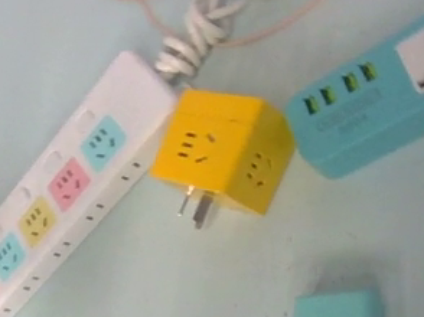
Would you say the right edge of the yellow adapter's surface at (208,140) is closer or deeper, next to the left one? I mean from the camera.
closer
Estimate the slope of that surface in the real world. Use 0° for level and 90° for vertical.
0°
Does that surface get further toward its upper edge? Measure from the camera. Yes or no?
yes
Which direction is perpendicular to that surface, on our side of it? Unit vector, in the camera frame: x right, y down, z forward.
(-0.49, -0.33, -0.81)
